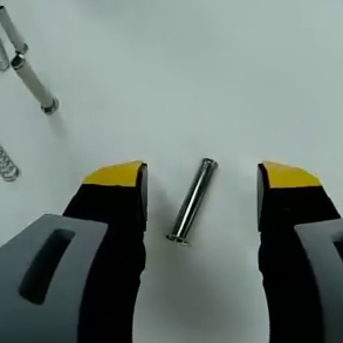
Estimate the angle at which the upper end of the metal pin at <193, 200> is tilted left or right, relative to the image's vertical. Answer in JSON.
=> {"direction": "right", "degrees": 23}
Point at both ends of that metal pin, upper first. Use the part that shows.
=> <210, 159> and <175, 241>
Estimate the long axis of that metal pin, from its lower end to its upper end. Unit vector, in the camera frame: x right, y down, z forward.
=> (0.40, -0.89, 0.20)
